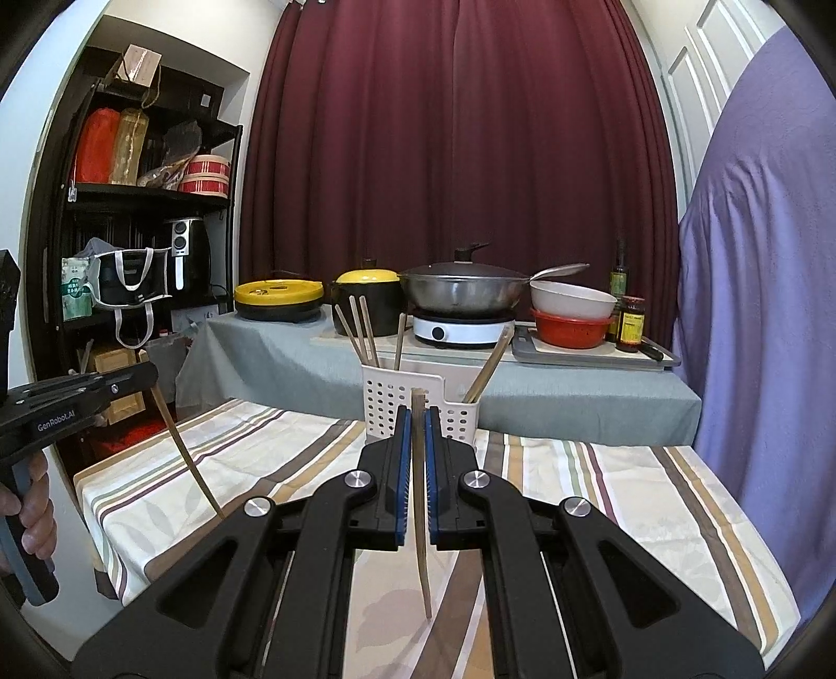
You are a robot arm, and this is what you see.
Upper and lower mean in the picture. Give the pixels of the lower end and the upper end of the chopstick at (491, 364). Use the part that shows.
(467, 404) and (513, 324)
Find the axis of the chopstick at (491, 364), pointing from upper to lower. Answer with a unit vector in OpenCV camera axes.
x=-0.25, y=0.74, z=0.63
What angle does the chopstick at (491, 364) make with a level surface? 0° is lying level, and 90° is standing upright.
59°
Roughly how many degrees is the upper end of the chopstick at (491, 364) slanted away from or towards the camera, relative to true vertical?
25° towards the camera
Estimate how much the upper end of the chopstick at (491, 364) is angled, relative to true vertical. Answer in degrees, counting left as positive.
-22
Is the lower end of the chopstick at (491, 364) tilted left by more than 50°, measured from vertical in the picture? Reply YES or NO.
NO
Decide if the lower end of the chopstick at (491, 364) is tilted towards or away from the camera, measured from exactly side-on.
away from the camera
